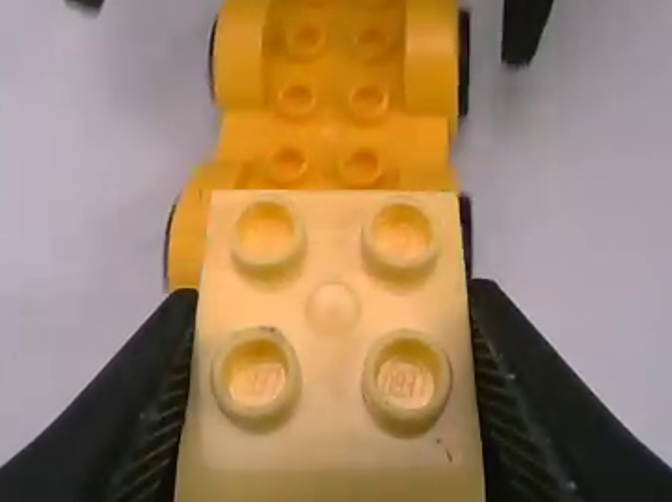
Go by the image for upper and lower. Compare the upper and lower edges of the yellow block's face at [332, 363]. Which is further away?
upper
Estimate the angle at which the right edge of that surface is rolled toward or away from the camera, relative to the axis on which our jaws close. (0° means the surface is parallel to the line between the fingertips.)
toward by 1°
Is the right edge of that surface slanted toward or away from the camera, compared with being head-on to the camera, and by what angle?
toward by 2°
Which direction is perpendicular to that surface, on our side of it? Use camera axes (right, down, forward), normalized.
x=-0.03, y=-0.37, z=-0.93
